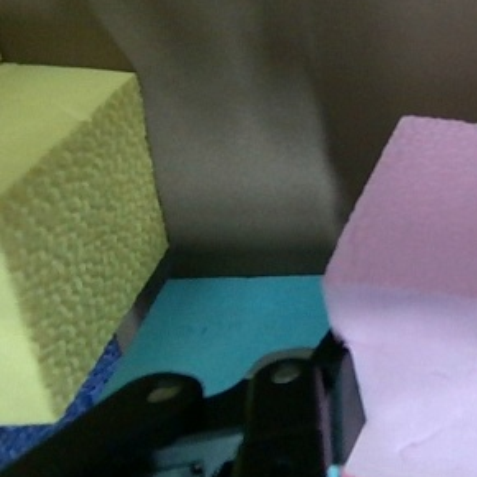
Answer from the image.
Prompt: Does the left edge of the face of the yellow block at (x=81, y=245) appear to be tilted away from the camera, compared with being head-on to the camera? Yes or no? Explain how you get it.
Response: Normal (right, down, forward): (0.96, 0.07, -0.27)
Result: no

